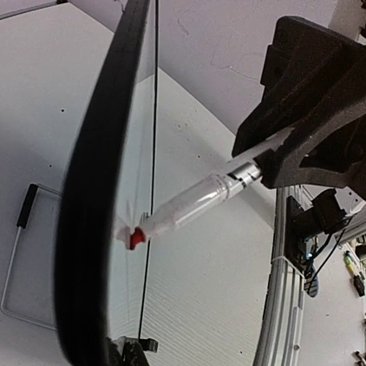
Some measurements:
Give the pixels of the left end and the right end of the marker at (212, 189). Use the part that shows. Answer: (129, 246) and (293, 128)
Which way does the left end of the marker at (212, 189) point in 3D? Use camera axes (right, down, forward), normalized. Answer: [-0.74, 0.48, -0.48]
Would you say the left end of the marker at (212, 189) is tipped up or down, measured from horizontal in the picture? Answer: Down
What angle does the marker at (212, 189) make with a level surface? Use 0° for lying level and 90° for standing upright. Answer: 24 degrees
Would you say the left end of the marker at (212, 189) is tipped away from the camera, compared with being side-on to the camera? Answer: No
